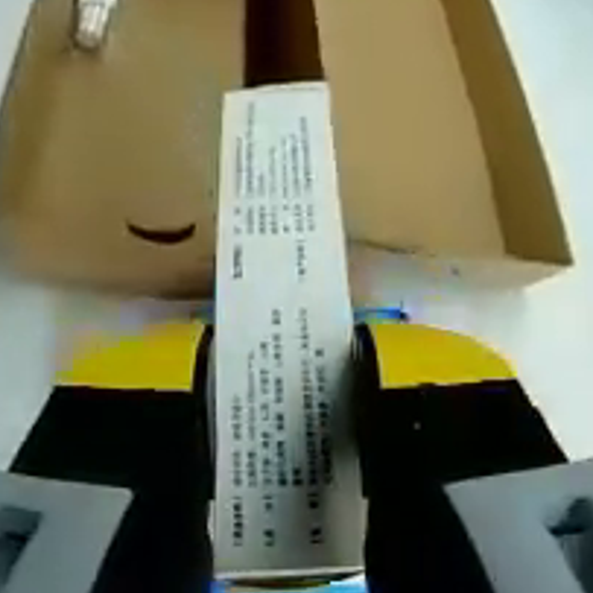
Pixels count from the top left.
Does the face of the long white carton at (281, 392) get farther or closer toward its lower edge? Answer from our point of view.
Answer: Closer
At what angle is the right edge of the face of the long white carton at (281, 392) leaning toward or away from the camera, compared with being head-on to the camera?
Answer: 1 degree toward
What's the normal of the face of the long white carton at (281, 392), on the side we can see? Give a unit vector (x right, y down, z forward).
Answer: (0.00, -0.44, -0.90)
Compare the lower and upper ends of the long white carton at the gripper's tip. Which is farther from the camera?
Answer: Upper
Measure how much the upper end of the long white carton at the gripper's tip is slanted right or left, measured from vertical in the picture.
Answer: 3 degrees left
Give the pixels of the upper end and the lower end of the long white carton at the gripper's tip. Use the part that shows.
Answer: (269, 88) and (298, 576)
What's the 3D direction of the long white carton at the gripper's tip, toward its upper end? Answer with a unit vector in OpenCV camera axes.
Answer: (-0.06, -0.90, 0.44)
